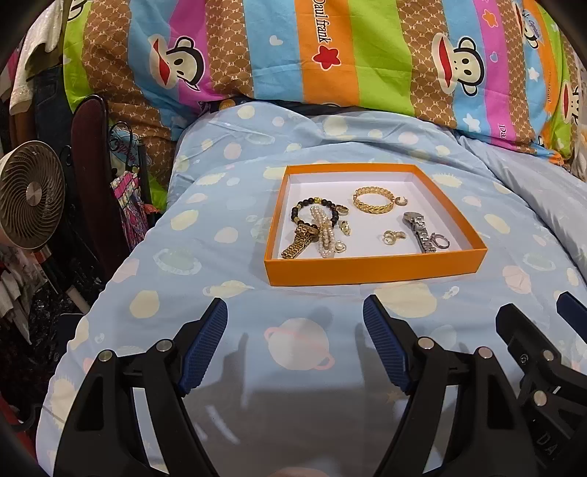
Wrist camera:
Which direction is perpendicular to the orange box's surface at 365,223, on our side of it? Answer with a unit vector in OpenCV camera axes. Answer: x=-0.09, y=-0.77, z=-0.63
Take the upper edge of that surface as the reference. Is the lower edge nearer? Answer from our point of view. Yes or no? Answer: Yes
